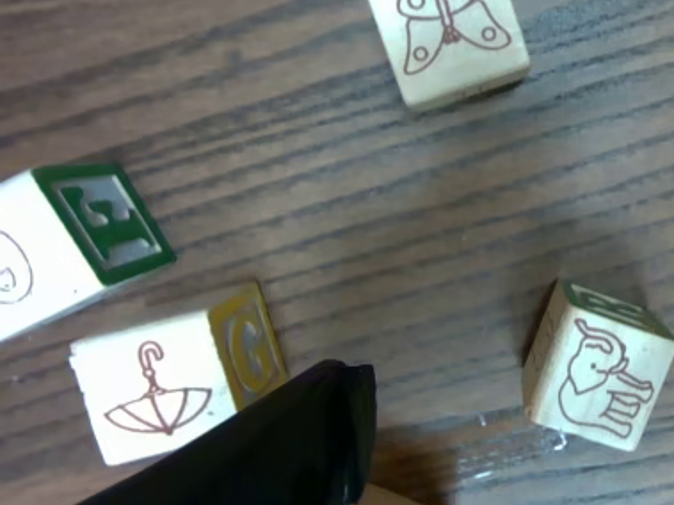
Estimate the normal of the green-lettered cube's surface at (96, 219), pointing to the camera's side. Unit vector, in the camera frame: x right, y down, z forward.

(0.84, -0.43, -0.32)

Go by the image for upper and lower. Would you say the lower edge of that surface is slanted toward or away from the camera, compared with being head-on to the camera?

toward

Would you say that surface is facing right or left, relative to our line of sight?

right

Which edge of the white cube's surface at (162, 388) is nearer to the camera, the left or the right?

the right edge

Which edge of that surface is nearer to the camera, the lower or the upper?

the upper edge

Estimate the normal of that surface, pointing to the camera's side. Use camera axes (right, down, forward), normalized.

(-0.22, 0.24, -0.95)

